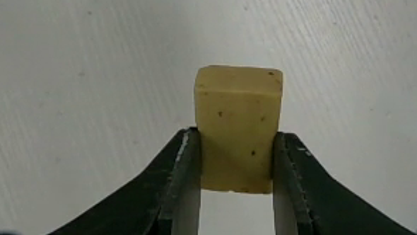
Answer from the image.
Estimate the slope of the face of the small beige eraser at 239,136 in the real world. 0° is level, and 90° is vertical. 45°
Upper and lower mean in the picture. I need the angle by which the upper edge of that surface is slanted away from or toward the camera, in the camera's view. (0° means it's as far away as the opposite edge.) 40° toward the camera
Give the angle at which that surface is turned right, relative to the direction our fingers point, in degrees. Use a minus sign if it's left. -7
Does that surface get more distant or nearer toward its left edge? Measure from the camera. more distant
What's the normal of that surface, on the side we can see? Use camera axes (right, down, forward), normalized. (-0.16, 0.61, -0.77)
